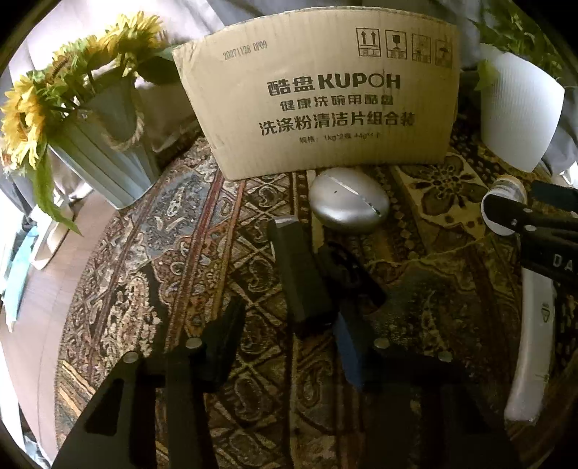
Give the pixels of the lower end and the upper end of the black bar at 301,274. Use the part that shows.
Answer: 320,332 and 281,215
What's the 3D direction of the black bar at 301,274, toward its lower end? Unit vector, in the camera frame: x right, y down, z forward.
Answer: [0.25, 0.73, -0.63]
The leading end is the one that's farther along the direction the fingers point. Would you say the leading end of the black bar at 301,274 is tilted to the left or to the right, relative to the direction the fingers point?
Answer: left
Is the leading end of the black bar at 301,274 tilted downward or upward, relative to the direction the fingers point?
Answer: up
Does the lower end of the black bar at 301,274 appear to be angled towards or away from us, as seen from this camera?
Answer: towards
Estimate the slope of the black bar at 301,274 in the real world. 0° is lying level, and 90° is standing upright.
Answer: 2 deg
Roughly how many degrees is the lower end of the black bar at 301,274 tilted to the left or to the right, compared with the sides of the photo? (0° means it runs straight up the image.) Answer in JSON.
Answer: {"direction": "right", "degrees": 18}
